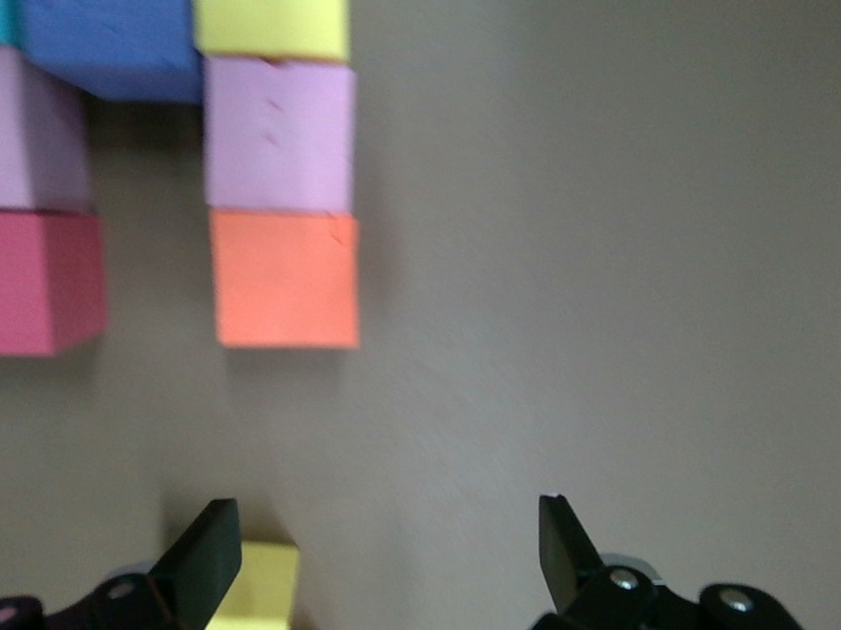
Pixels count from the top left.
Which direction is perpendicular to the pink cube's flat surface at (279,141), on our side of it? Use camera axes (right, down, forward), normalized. [0.11, 0.17, -0.98]
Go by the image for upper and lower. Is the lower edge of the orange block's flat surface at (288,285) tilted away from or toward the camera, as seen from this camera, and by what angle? 7 degrees away
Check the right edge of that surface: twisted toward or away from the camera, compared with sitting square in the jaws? away
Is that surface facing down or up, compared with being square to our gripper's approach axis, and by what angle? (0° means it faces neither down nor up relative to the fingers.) 4 degrees down
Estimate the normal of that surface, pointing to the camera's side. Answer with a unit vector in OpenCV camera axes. [0.15, 0.17, -0.97]
